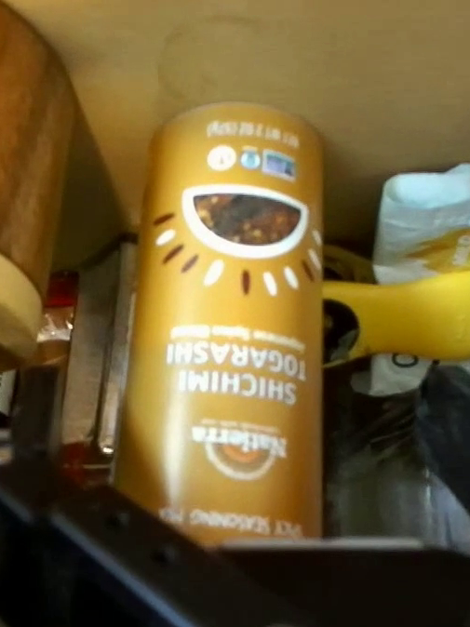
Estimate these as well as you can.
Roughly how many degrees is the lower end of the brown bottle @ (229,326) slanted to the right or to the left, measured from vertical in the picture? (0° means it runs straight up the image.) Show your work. Ends: lower (214,544); upper (244,104)
Result: 4 degrees left
